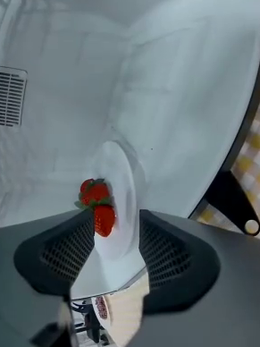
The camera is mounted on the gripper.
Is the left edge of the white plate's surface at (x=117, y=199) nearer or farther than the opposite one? Farther.
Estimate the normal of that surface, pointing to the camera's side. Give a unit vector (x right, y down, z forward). [-0.83, -0.01, -0.56]
